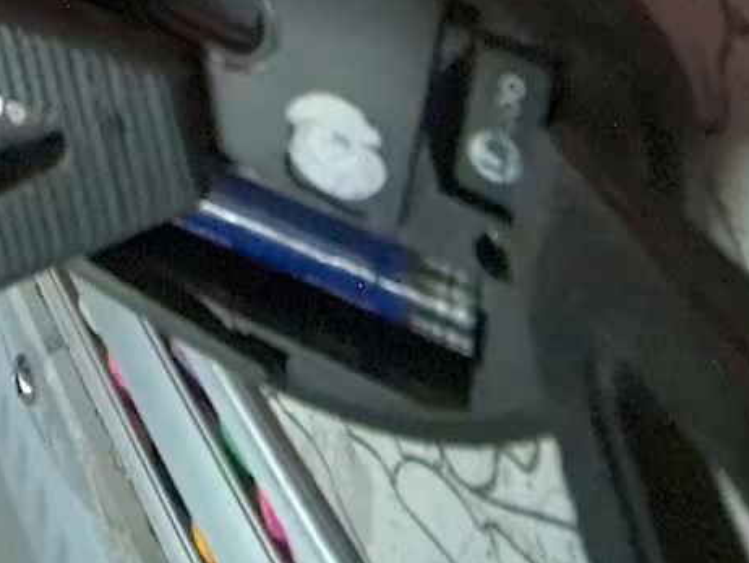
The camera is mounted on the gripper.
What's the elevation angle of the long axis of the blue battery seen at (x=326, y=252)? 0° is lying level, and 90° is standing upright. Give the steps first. Ends: right (x=479, y=323); left (x=188, y=189)
Axis, left to right (right, down, forward): (0.95, 0.31, 0.04)
Up: (-0.77, 0.36, -0.53)
Result: 40°
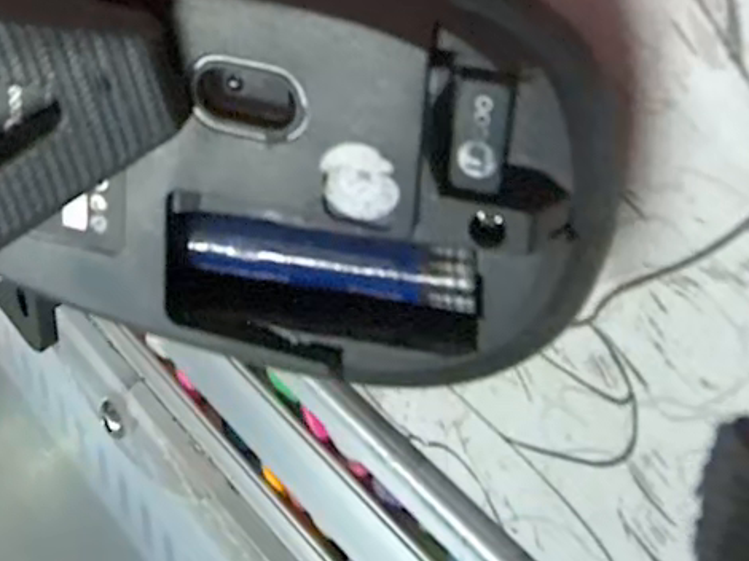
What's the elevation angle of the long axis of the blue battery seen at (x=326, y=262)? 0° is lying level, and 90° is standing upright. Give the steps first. Ends: right (x=478, y=286); left (x=178, y=239)
Axis, left to right (right, down, forward): (0.99, 0.12, -0.01)
Up: (-0.69, 0.48, -0.54)
Result: 39°
